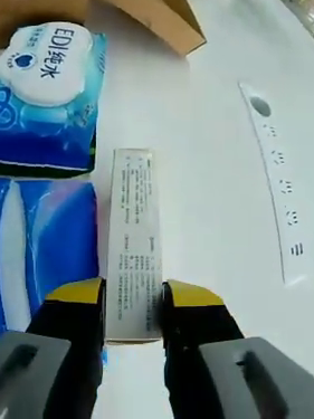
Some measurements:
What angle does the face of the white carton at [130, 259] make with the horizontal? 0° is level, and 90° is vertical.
25°

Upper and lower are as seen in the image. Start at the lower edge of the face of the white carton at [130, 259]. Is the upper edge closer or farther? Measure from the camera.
Farther

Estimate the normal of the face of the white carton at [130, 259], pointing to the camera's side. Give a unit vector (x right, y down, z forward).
[0.19, -0.60, -0.78]

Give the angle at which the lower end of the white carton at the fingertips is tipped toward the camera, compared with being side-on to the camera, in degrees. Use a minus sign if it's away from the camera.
33

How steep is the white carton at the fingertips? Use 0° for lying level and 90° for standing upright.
22°

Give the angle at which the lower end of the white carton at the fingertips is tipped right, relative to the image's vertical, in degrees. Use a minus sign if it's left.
0

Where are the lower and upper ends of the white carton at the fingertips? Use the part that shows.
[133, 342] and [134, 149]

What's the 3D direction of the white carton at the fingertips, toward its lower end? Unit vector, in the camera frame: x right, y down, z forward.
[0.06, 0.81, -0.59]

